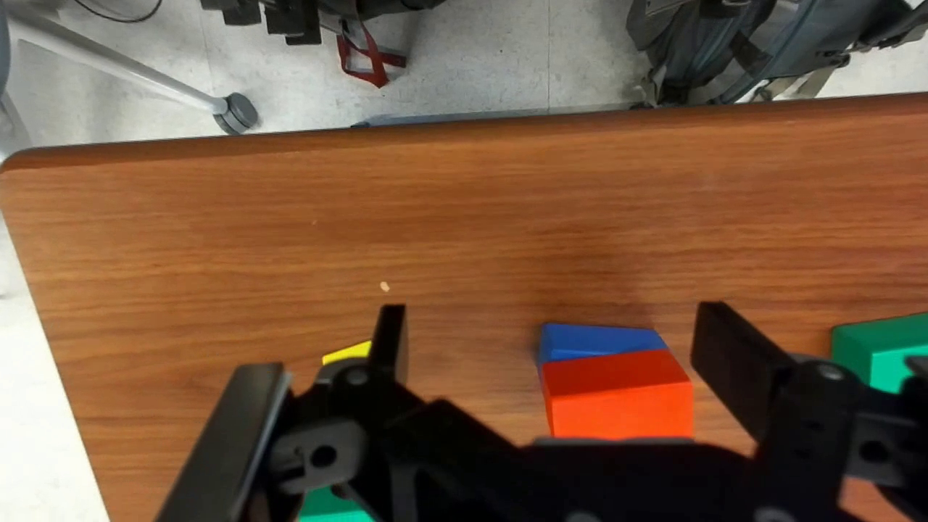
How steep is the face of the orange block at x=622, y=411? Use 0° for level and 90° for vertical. 2 deg
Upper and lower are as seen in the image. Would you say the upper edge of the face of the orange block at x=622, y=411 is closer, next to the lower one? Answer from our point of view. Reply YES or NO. YES
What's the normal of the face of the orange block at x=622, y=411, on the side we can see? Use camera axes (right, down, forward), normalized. [0.00, 0.31, -0.95]
